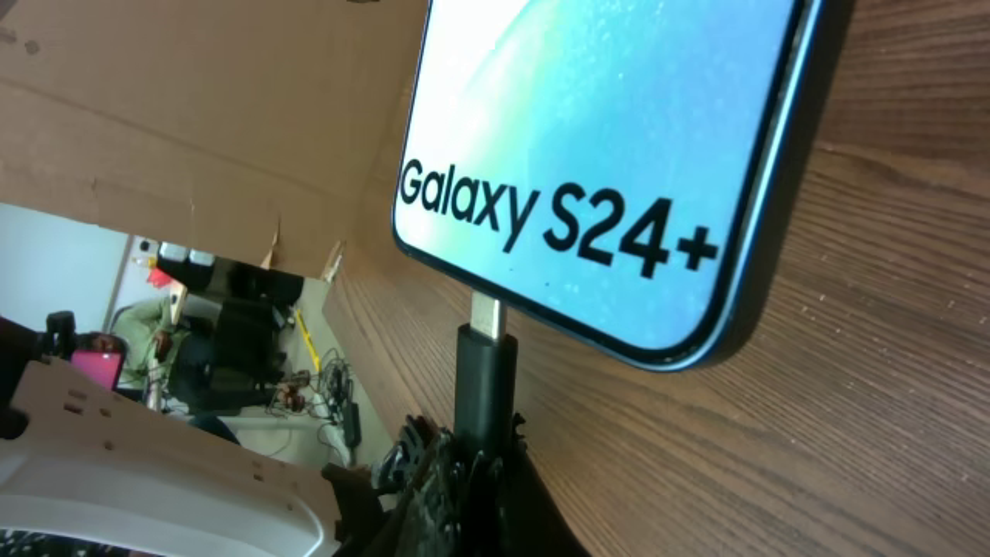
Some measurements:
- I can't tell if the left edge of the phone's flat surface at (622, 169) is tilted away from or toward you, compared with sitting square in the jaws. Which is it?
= away
